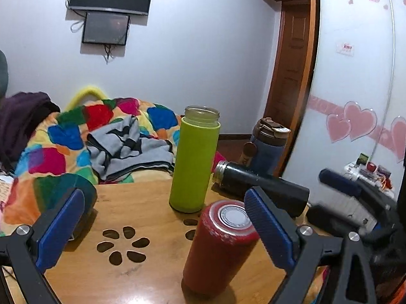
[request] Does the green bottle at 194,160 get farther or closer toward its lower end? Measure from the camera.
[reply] farther
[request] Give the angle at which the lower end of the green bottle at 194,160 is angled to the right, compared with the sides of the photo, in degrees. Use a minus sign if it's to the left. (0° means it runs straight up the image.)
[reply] -12
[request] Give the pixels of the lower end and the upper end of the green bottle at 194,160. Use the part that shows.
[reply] 182,213 and 205,106
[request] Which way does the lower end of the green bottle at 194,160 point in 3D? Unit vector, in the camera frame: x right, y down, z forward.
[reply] x=-0.19, y=0.91, z=0.37
